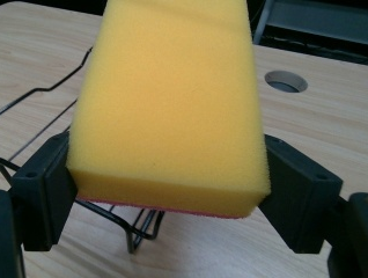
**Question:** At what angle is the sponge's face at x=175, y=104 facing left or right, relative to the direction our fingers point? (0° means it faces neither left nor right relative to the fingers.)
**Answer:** 4° right

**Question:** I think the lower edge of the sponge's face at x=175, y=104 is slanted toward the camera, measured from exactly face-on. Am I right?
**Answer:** yes

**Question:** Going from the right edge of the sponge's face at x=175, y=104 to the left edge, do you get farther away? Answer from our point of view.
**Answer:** no

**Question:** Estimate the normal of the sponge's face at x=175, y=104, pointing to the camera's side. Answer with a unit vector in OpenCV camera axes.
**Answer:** x=0.21, y=-0.43, z=-0.88

